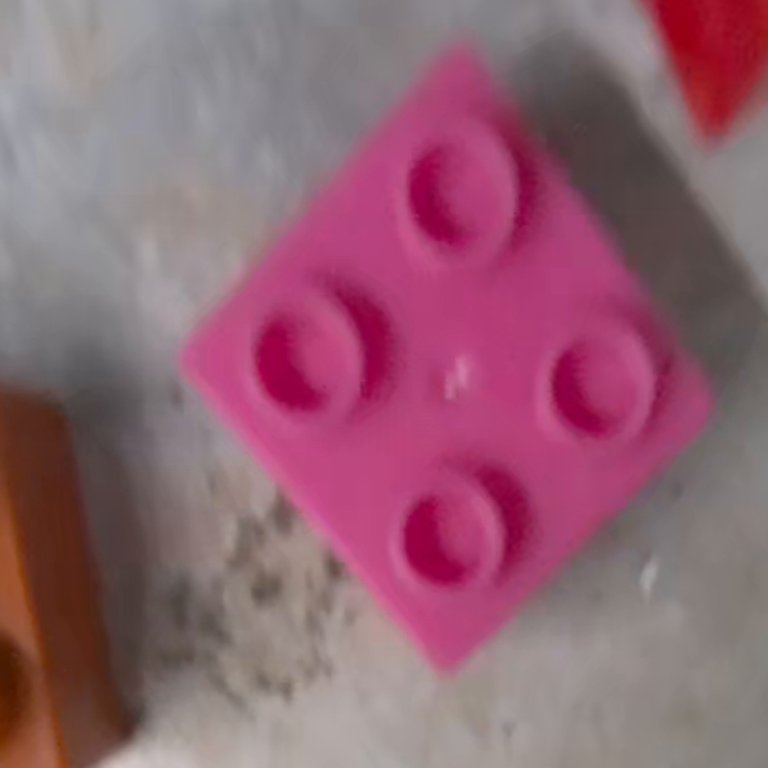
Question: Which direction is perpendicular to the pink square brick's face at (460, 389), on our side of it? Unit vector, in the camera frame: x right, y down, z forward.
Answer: (0.01, -0.09, -1.00)

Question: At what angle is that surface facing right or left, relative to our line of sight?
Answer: 4° right

